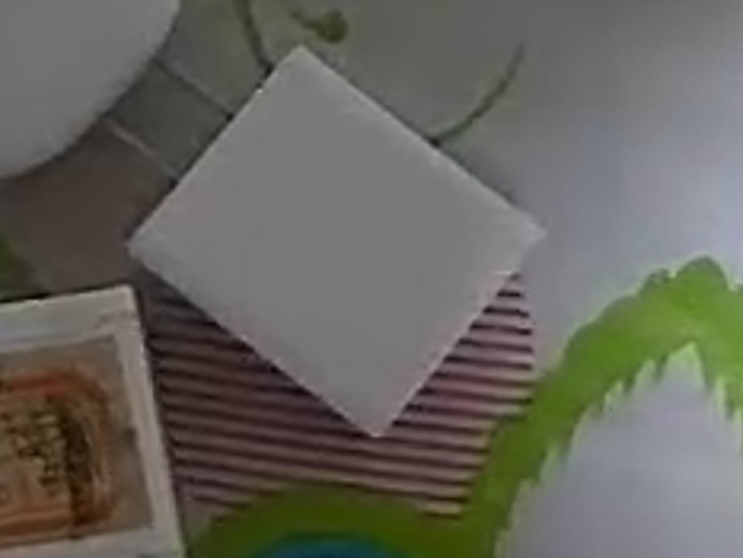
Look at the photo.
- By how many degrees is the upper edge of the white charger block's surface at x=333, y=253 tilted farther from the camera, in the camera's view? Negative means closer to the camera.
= 4
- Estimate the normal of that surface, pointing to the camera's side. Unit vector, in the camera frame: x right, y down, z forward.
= x=0.03, y=-0.06, z=-1.00
